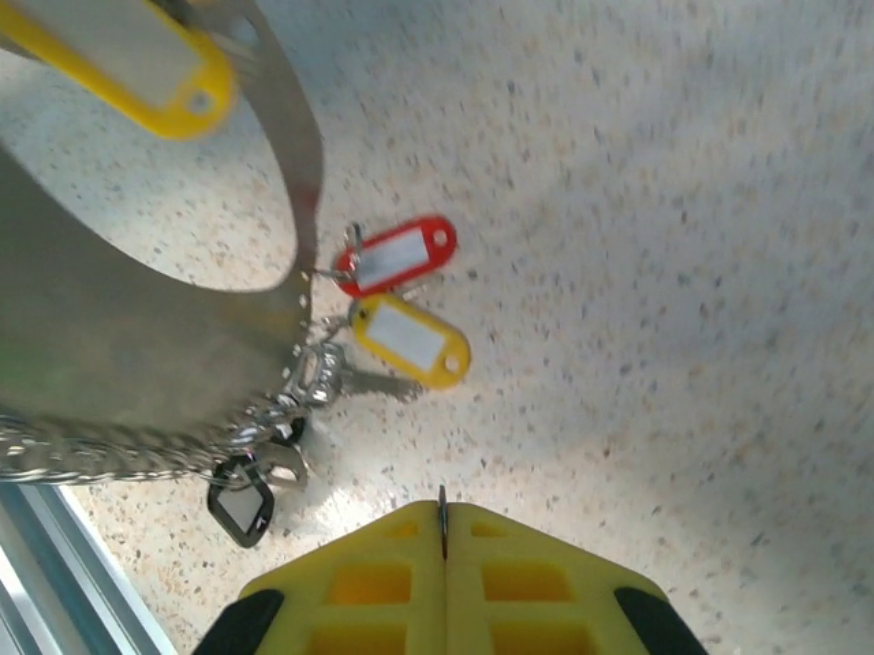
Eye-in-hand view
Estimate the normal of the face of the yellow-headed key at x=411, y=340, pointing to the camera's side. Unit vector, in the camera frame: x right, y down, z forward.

(-0.32, -0.14, -0.94)

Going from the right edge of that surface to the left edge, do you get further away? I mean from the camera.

Yes.

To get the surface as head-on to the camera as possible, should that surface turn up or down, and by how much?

Turn it down by 7 deg.

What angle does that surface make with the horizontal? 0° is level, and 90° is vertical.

2 deg.

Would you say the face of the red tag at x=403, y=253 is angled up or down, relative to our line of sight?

Up.

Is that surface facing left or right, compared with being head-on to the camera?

Left.

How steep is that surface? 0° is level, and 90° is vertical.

1 deg.

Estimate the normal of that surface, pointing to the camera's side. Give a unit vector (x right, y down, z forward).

(-0.31, -0.18, -0.94)

